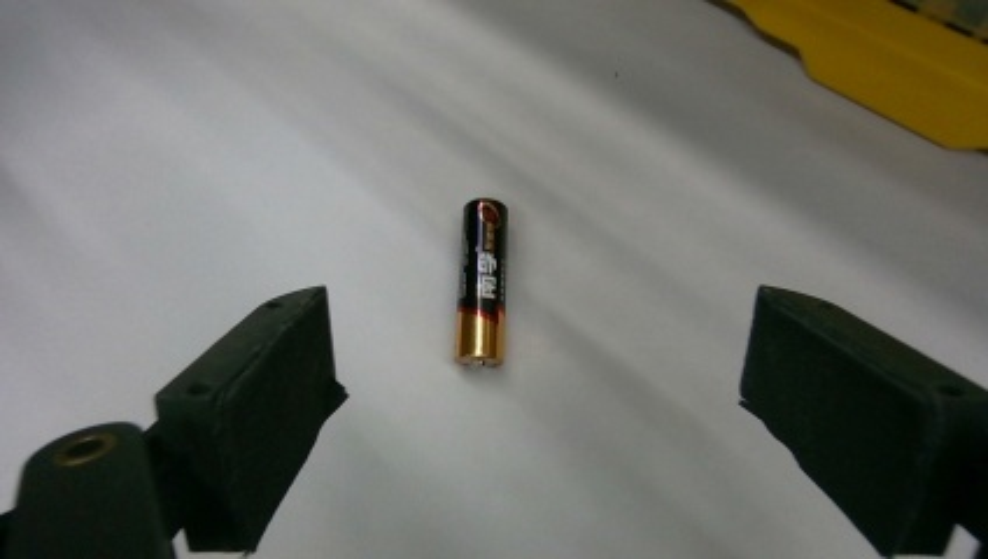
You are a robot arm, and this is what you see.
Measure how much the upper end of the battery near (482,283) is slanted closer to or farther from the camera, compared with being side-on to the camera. Farther by 19 deg
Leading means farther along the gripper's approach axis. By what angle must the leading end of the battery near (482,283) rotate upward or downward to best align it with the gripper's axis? Turn it down by 54 deg
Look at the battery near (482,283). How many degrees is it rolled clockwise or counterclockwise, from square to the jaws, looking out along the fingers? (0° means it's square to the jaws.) CW by 2 deg
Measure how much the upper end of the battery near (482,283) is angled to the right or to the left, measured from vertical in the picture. Right by 3 deg
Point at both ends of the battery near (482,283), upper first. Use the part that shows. (486,199) and (478,367)
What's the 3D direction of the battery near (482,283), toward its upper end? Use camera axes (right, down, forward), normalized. (0.04, -0.94, 0.33)
